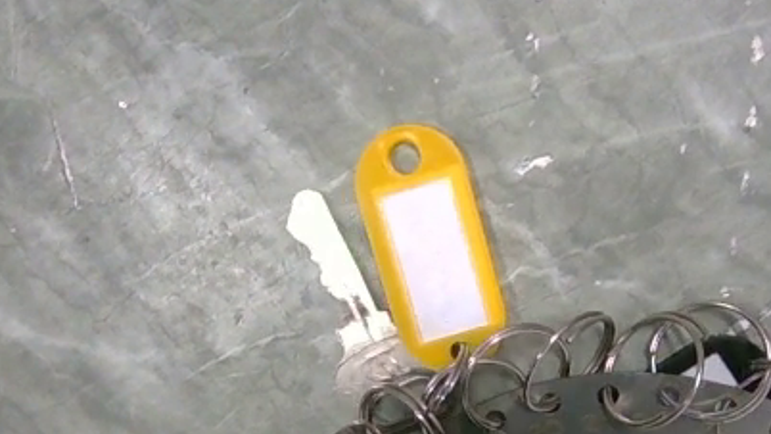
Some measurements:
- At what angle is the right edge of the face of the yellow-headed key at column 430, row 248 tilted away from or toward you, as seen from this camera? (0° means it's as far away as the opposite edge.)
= 7° toward me.
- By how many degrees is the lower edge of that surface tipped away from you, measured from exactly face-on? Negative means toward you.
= 5
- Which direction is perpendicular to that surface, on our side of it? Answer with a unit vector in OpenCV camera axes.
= (-0.18, 0.04, -0.98)
